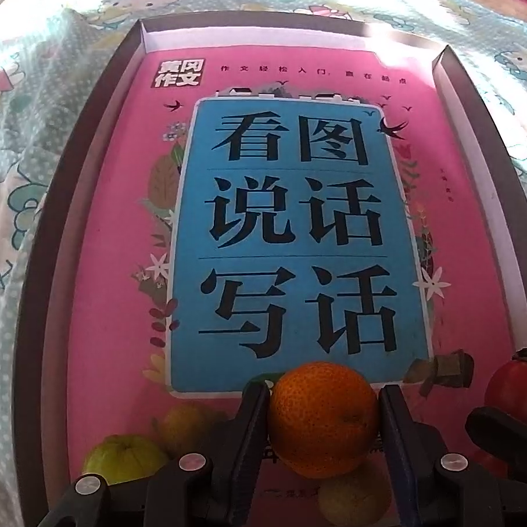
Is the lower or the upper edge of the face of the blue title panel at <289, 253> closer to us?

Lower.

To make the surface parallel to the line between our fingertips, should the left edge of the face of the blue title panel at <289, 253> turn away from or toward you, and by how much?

Turn it 10 degrees away from me.

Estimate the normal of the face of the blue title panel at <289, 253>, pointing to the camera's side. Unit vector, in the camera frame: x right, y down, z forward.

[0.02, -0.42, -0.91]

